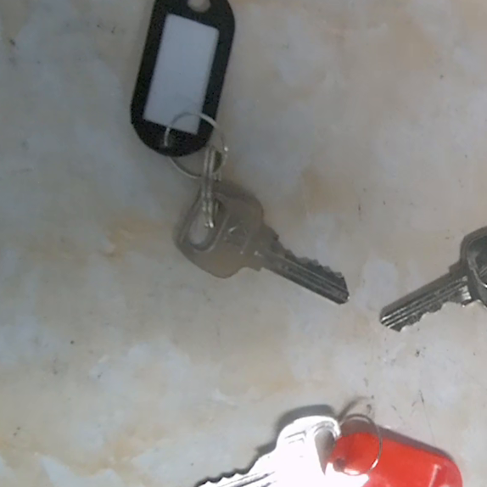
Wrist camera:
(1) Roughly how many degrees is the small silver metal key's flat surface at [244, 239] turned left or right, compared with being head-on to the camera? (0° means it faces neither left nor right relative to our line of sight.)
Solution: 1 degree right
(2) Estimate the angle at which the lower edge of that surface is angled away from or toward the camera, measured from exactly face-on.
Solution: 1 degree toward
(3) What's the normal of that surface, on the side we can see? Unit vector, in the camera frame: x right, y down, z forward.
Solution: [0.02, -0.02, -1.00]
